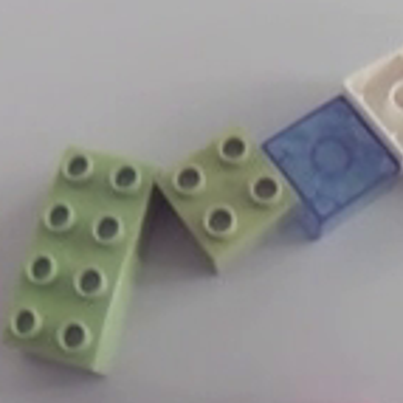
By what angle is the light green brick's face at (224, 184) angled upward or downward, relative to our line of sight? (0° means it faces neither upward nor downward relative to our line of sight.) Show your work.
Normal (right, down, forward): [-0.10, -0.33, -0.94]
Result: up by 21 deg

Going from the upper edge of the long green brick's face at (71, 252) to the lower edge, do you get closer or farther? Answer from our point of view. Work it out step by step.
Normal (right, down, forward): [-0.08, -0.34, -0.94]
Result: closer

